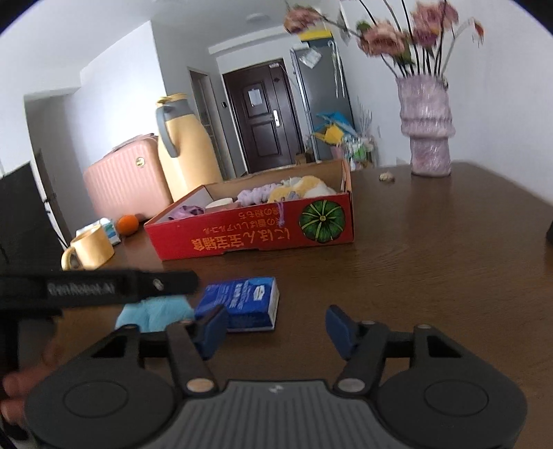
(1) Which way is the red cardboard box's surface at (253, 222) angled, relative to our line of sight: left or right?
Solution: left
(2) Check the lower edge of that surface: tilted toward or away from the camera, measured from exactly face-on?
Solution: away
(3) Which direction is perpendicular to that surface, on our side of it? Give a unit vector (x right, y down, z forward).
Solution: (-0.19, 0.50, -0.85)
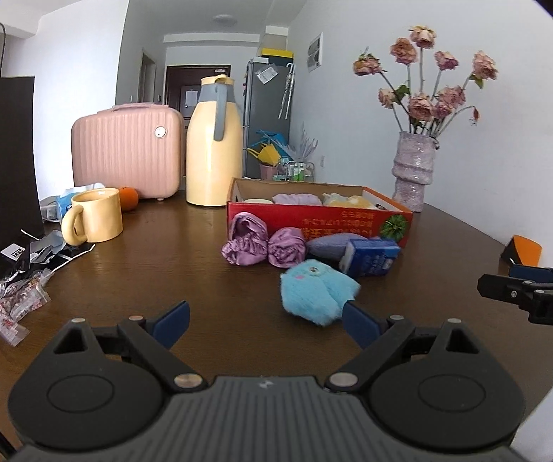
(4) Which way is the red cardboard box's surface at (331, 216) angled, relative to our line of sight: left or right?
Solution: right
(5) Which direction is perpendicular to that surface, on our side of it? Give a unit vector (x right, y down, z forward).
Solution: (0.10, 0.38, -0.92)
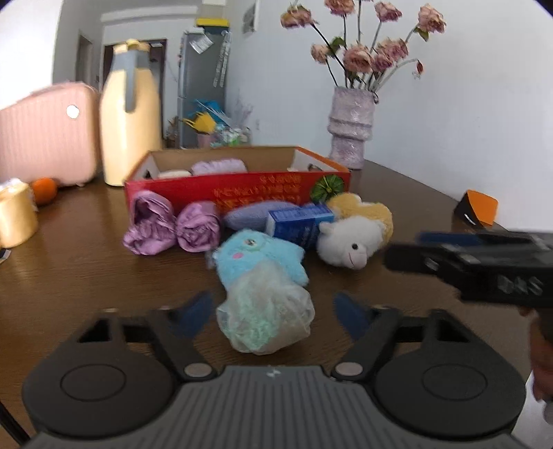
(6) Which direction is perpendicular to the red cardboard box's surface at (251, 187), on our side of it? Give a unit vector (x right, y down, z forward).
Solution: (0.31, 0.43, -0.85)
